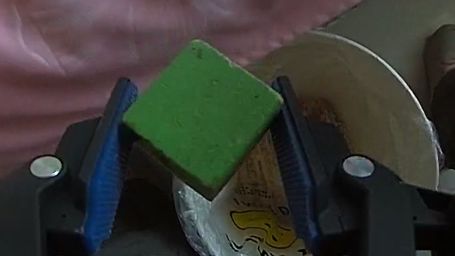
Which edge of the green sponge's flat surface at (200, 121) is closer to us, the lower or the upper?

lower

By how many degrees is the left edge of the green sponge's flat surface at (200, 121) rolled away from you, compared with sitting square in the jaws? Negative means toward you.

-1

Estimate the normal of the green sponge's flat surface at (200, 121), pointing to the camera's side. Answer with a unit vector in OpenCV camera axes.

[0.07, -0.22, -0.97]

